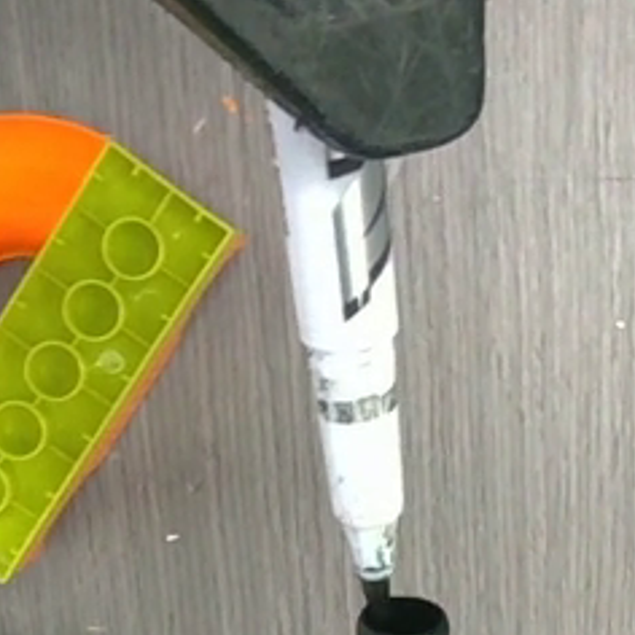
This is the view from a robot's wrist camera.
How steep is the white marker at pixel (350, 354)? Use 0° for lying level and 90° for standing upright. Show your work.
Ends: upper (318, 100); lower (380, 588)
Axis, lower to upper (right, down, forward): [-0.13, -0.91, -0.39]
Up: [-0.07, 0.01, -1.00]
Result: 23 degrees
